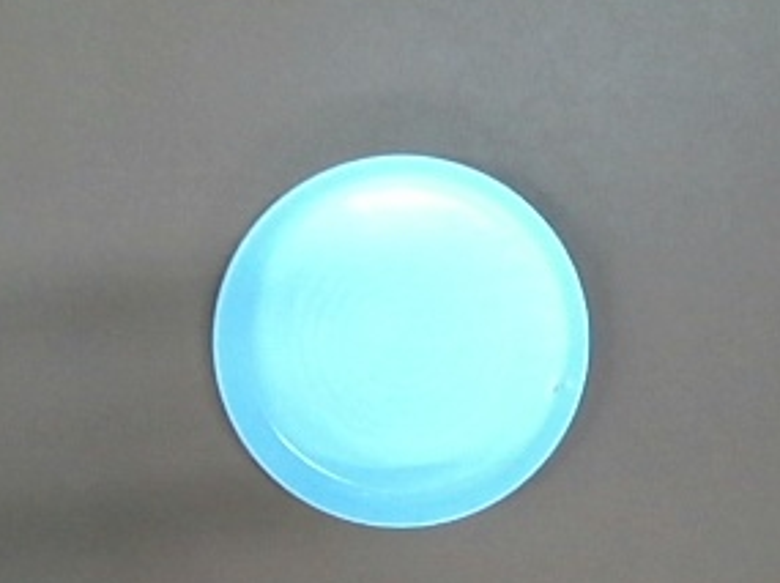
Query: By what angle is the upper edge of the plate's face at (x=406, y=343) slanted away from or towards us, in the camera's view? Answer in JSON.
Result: {"direction": "towards", "degrees": 10}
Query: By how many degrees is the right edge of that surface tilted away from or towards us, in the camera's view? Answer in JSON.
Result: {"direction": "away", "degrees": 1}
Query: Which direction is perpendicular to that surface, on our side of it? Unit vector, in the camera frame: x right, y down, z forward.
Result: [-0.01, 0.12, -0.99]
